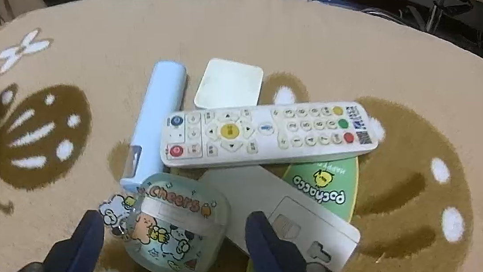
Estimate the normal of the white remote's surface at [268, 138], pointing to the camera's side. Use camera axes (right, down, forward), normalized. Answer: (0.05, -0.55, -0.83)
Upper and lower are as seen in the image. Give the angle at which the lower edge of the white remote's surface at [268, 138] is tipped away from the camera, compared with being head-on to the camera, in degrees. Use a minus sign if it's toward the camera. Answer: -33
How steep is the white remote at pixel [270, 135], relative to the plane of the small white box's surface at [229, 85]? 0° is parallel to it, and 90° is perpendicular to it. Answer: 1 deg
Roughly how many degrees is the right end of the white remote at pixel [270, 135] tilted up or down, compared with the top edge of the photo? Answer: 5 deg up
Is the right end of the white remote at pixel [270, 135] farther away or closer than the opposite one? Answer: Farther away
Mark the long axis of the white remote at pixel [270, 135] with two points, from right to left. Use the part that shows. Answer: [380, 126] and [159, 144]
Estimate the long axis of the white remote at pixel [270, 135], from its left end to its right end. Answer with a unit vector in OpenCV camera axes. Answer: (0.99, -0.08, 0.12)
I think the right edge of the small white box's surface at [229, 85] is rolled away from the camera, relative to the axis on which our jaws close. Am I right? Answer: No
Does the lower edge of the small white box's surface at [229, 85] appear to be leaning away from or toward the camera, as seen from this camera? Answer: Toward
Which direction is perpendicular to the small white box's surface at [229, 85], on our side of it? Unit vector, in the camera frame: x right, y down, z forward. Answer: (0.08, -0.48, -0.87)
